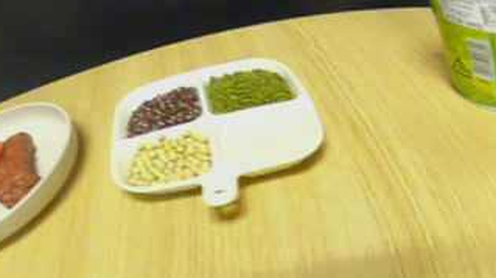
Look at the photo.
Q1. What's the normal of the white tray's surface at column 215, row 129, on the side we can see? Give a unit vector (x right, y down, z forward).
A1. (-0.28, -0.75, -0.59)

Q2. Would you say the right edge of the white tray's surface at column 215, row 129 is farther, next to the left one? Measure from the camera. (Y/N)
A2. N

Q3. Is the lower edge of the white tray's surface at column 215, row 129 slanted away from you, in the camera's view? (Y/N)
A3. N

